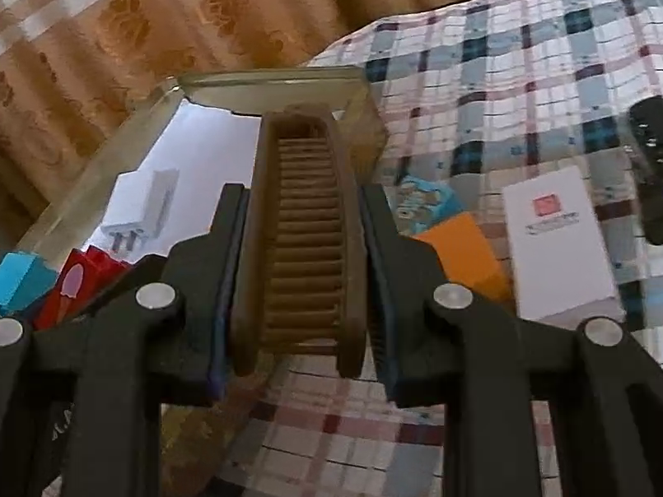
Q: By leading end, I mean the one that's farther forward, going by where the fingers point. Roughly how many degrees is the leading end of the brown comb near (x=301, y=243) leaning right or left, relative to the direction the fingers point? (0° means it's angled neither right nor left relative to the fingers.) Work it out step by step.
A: Ends: upper (x=299, y=107); lower (x=304, y=378)
Axis, lower to upper (right, down, forward): (-0.06, -0.78, 0.62)
Fingers: (-0.06, -0.58, 0.81)
Result: 0 degrees
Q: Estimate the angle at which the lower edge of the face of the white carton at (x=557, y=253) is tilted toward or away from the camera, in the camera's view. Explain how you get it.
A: Normal (right, down, forward): (-0.43, -0.57, -0.69)
Result: toward by 33 degrees
